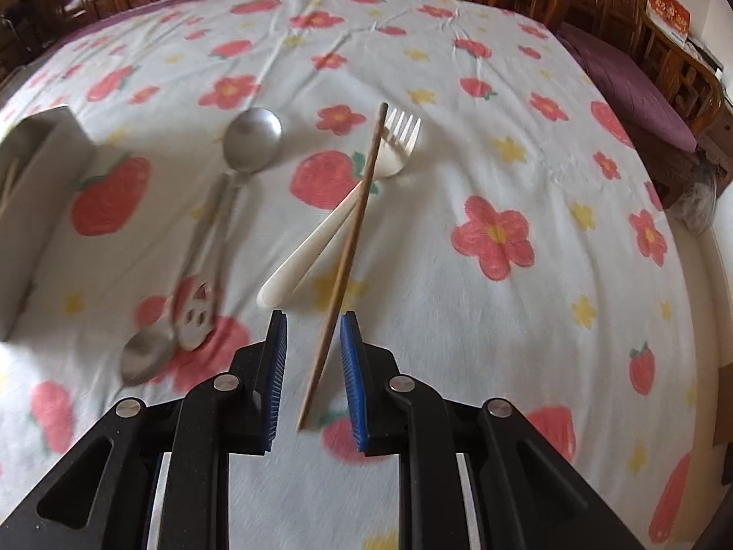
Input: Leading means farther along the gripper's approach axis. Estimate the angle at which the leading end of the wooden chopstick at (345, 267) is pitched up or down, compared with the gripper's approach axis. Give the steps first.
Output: Ends: upper (384, 102); lower (298, 430)
Axis, lower to upper (right, down, forward): x=0.21, y=-0.91, z=0.36
Fingers: x=-0.16, y=-0.35, z=0.92
Result: 50° up
